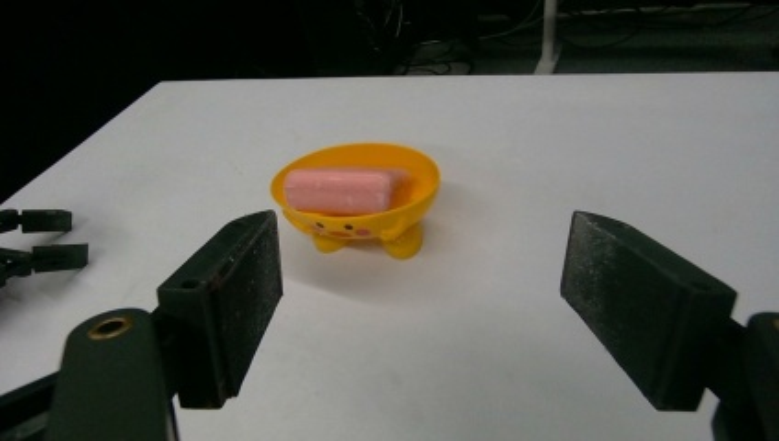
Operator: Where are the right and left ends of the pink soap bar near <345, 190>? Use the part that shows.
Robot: <405, 188> and <284, 192>
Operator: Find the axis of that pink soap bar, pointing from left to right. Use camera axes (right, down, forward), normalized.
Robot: x=0.95, y=0.00, z=-0.31
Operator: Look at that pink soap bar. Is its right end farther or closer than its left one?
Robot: closer
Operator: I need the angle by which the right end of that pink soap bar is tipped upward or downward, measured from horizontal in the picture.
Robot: 2 degrees up
